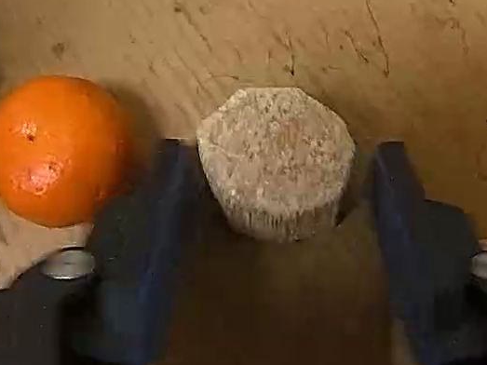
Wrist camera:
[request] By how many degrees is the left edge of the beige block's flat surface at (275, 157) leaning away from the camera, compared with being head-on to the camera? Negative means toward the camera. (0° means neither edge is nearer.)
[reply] -4
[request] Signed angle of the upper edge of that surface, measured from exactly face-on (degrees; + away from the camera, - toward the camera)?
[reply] 18
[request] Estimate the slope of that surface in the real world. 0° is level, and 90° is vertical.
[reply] 3 degrees
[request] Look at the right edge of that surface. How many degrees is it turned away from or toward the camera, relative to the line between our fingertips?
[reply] 3 degrees away
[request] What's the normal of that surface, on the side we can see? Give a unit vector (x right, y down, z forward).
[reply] (0.01, -0.26, -0.97)
